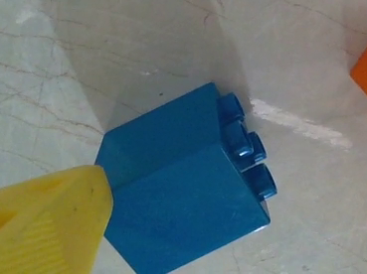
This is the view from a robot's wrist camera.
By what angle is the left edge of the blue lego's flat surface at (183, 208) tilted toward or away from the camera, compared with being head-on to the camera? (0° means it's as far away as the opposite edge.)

Away from the camera by 2 deg.

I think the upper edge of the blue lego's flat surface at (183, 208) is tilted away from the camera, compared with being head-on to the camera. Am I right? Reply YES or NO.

NO

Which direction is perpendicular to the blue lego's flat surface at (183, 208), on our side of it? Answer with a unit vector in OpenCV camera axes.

[-0.04, 0.54, -0.84]

